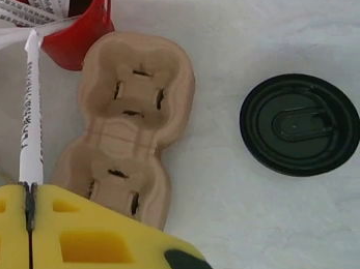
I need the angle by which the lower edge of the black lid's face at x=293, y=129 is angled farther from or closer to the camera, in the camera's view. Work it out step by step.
Normal (right, down, forward): x=-0.06, y=-0.04, z=-1.00
Result: 4° closer
